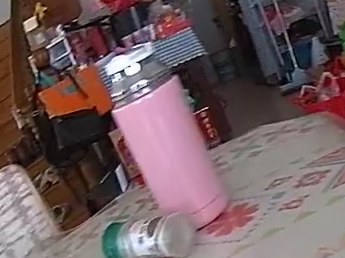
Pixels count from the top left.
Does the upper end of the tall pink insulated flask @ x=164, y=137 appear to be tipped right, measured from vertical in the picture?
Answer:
No
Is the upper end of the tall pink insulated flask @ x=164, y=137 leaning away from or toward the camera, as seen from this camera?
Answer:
Toward the camera
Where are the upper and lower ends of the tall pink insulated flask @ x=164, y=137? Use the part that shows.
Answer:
x=129, y=49 and x=205, y=224
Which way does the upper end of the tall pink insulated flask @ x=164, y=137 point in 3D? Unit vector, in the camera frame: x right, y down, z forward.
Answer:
[-0.42, -0.89, -0.15]
